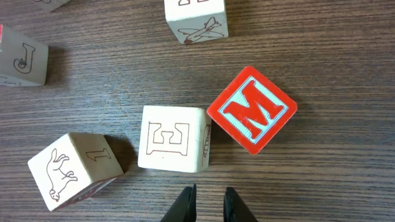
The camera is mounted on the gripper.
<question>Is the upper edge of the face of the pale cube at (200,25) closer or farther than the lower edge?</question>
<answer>closer</answer>
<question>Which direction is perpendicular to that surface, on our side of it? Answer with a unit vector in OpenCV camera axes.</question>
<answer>(0.09, 0.99, -0.13)</answer>
